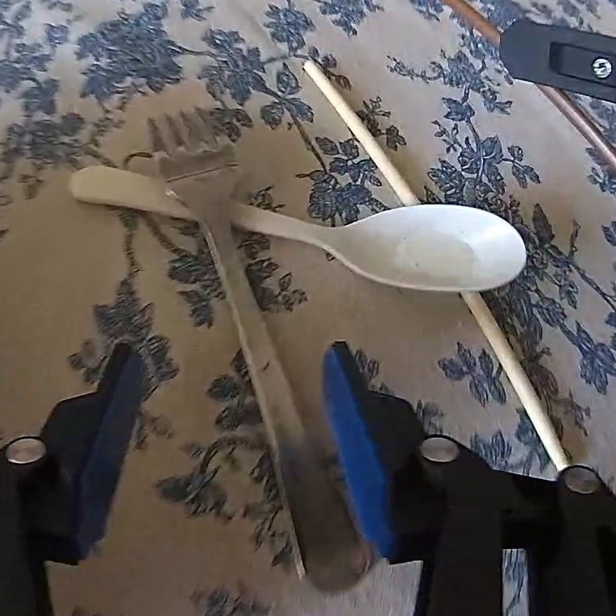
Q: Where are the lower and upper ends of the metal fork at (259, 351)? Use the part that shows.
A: (341, 590) and (179, 109)
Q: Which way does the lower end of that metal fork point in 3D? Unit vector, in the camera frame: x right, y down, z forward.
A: (0.34, 0.91, -0.24)
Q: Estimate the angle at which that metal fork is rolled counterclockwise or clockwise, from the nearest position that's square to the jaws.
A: 22 degrees counterclockwise
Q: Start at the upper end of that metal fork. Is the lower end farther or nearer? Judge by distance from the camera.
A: nearer
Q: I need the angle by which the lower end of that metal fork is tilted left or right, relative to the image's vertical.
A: 19 degrees right
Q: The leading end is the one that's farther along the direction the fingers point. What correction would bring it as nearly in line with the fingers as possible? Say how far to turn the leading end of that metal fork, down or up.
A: turn it 48 degrees down
